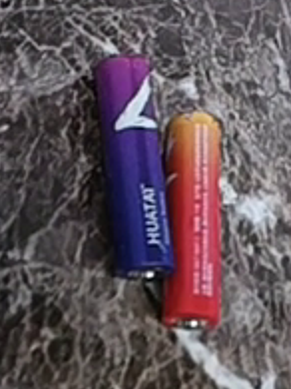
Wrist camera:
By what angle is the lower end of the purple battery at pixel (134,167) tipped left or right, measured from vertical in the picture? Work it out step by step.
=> Ends: lower (146,278); upper (121,57)
Result: Right by 6°
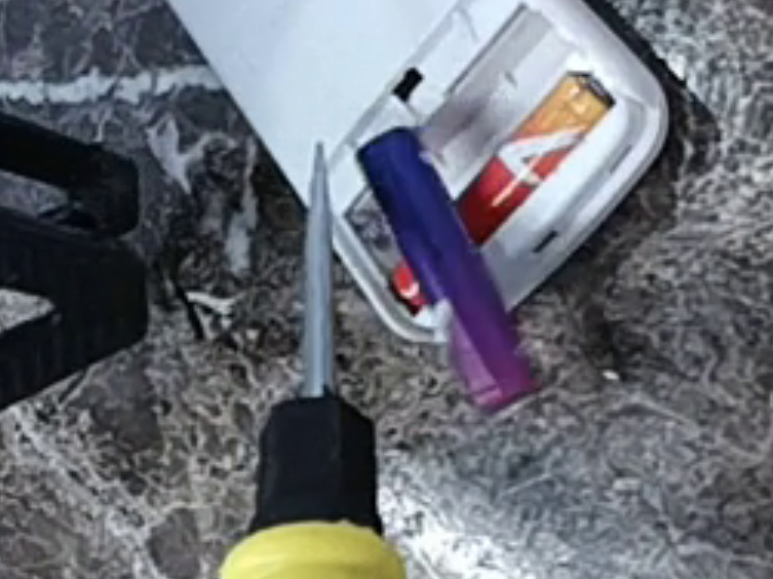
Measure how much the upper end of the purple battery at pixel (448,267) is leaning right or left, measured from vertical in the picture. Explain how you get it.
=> Ends: upper (379,135); lower (515,400)
Result: Left by 27°
